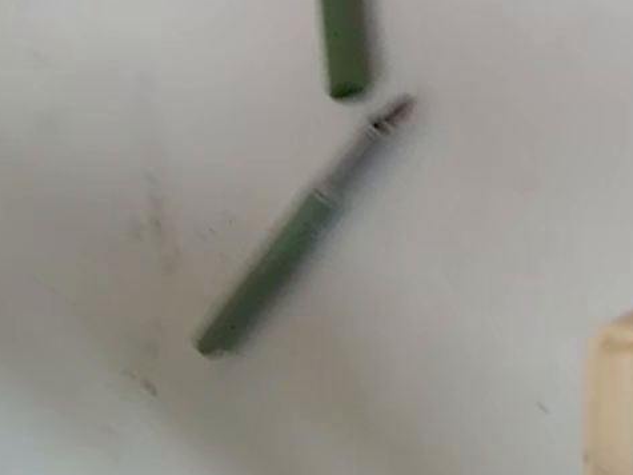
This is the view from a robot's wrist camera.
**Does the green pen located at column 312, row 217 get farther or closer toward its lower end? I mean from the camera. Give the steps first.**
Ends: lower column 207, row 357; upper column 406, row 92
Axis, upper to lower (right, down, forward): x=-0.48, y=0.64, z=0.60
Result: Farther.

